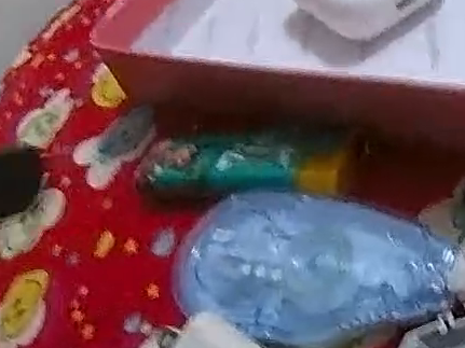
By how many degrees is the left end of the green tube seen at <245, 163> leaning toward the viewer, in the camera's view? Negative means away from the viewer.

-40

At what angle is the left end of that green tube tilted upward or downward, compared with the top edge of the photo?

4 degrees down.

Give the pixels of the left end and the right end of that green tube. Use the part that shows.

<140, 171> and <351, 157>

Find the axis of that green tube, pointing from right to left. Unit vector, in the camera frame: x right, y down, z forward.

x=-0.77, y=0.03, z=0.64

